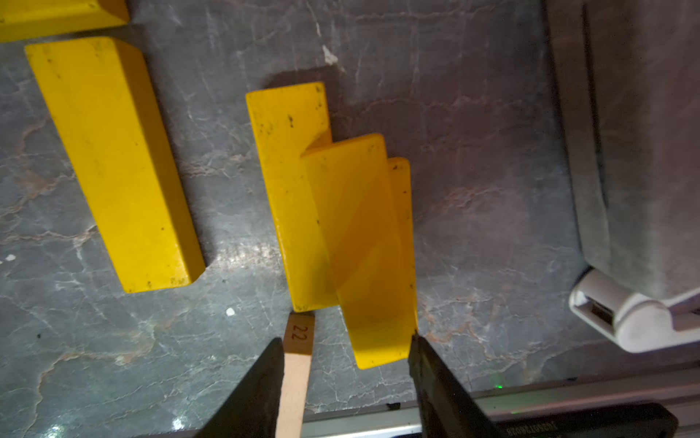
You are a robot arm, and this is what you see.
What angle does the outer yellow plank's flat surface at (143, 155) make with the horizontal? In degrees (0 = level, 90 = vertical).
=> 4 degrees
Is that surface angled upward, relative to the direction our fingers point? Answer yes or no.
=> Yes
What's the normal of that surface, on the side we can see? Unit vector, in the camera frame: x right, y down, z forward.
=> x=0.03, y=0.28, z=-0.96
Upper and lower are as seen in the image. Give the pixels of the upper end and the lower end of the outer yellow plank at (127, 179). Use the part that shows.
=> (77, 33) and (167, 292)
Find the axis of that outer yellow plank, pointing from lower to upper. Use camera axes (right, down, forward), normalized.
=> x=-0.13, y=-0.95, z=-0.28
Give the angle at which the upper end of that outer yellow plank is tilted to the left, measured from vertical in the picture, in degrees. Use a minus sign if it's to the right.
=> 19
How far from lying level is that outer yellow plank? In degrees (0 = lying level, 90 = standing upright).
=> 2 degrees
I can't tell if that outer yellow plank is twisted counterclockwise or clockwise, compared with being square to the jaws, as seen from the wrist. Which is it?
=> Counterclockwise
